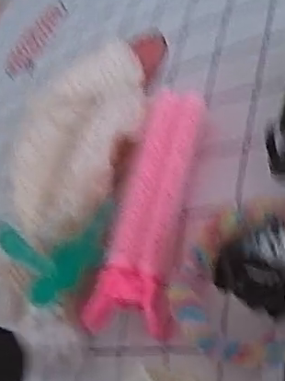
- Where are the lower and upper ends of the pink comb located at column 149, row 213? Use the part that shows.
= column 122, row 338 and column 186, row 91
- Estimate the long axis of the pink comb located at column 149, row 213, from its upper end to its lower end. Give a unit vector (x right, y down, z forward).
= (-0.23, 0.90, -0.37)
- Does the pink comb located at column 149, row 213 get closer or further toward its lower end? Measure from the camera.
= closer
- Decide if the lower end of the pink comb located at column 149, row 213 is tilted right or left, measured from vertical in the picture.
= left
